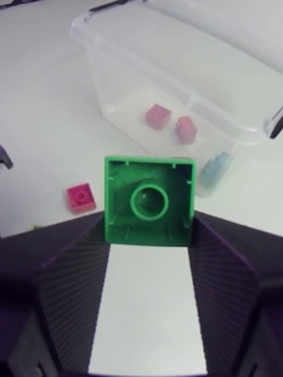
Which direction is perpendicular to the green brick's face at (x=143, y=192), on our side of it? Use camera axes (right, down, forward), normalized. x=-0.03, y=0.17, z=-0.99
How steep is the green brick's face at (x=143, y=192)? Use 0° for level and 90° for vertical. 39 degrees
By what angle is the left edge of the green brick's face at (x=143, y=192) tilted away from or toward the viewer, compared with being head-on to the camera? Away by 1 degree
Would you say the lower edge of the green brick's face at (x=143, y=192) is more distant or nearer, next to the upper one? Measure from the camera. More distant
